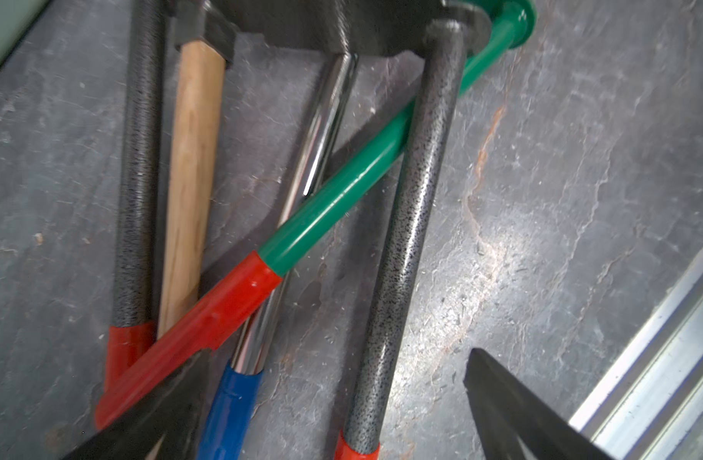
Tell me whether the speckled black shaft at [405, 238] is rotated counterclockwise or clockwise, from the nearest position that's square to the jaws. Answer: clockwise
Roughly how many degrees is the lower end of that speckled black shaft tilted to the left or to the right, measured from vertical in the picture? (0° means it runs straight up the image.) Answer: 13 deg to the left
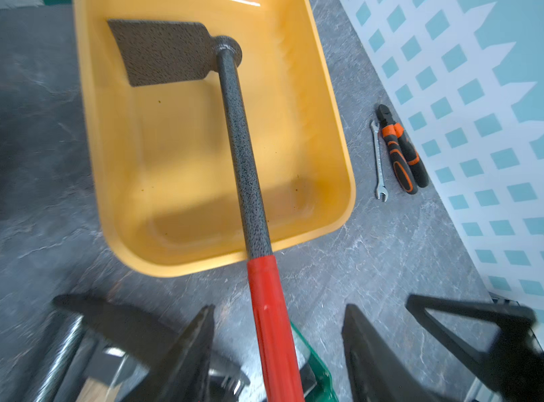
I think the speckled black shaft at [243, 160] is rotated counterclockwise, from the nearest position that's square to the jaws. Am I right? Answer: yes
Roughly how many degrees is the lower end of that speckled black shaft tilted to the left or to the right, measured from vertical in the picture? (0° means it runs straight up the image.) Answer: 10 deg to the right
